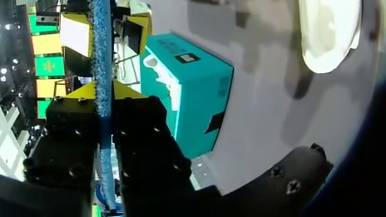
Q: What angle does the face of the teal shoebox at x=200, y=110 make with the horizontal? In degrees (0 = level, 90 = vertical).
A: 89 deg
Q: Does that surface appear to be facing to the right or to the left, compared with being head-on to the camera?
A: right
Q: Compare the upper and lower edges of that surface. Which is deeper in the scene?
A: lower
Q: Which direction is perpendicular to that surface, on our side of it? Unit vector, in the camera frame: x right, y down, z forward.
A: [0.50, 0.55, -0.67]
